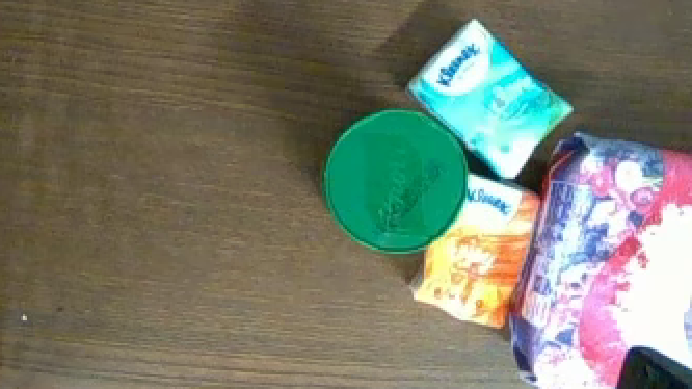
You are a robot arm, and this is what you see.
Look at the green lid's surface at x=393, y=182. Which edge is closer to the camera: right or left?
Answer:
The left edge.
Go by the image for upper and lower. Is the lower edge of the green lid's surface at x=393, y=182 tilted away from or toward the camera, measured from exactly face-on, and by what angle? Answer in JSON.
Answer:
{"direction": "away", "degrees": 4}
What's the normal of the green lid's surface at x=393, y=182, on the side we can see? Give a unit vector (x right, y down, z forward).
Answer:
(0.10, 0.08, -0.99)
